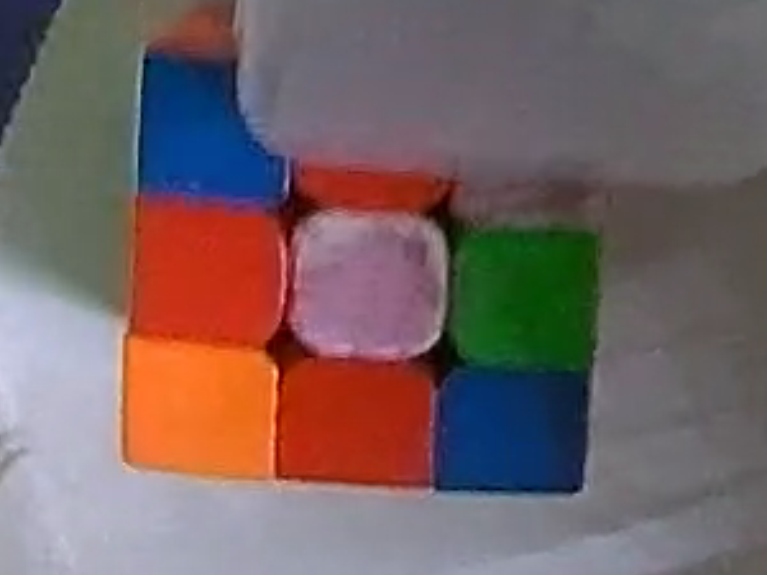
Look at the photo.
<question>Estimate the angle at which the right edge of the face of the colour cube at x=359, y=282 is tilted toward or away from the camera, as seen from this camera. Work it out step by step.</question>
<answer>Normal (right, down, forward): [0.03, 0.27, -0.96]
Result: away by 1°</answer>
